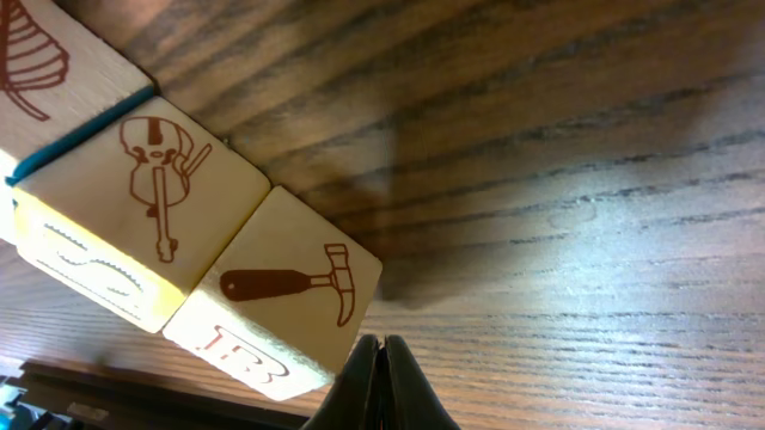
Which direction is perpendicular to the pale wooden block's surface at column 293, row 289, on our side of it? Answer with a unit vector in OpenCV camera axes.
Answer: (0.53, -0.37, -0.76)
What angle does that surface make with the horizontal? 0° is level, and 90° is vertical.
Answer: 82°
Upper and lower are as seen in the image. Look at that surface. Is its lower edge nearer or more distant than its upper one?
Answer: Nearer
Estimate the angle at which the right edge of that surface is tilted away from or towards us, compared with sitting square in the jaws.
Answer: 32° away from us
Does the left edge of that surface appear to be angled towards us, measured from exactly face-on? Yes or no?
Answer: Yes
